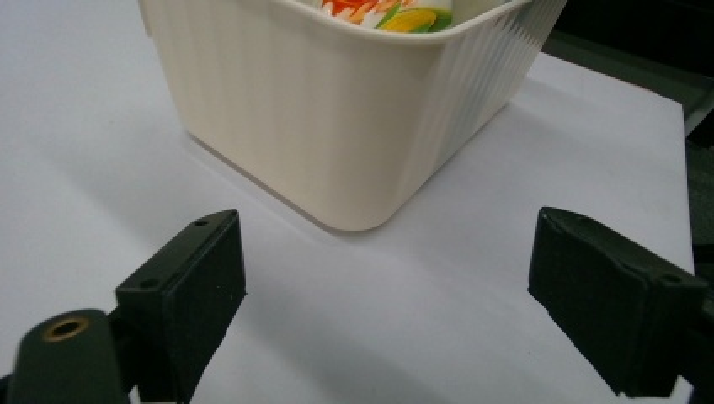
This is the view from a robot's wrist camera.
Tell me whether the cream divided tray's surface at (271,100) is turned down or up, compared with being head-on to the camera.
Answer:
Down.
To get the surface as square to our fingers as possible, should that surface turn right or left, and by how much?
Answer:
Turn it 40 deg right.
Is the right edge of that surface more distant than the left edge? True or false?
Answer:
False.
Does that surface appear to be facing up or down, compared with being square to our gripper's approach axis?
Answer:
Down.
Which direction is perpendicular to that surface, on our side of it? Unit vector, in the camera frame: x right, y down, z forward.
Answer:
(-0.60, 0.57, -0.57)
